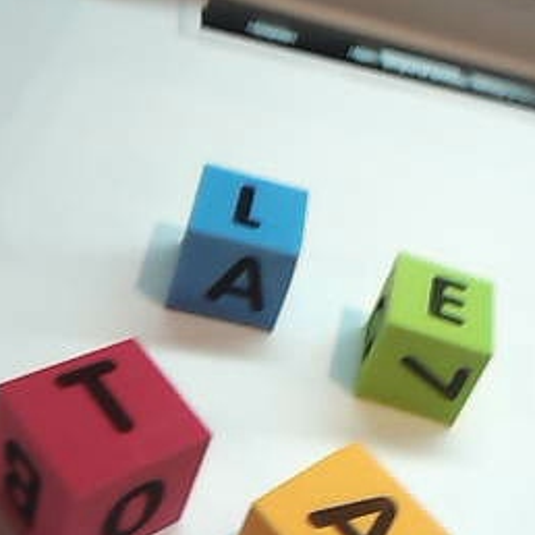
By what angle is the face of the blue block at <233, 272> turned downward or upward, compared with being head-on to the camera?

40° down.

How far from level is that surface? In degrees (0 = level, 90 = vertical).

90°.

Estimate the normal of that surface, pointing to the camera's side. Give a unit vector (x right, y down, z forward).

(-0.09, 0.64, -0.76)

